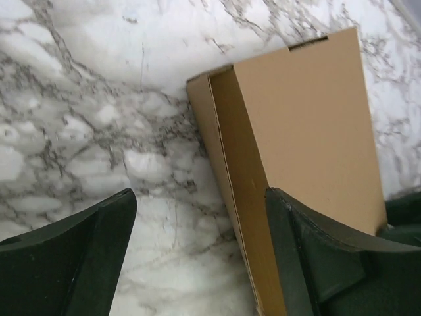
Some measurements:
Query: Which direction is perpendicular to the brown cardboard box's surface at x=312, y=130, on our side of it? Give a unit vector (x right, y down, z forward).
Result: x=0.57, y=0.03, z=-0.82
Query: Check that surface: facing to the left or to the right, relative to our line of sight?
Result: right
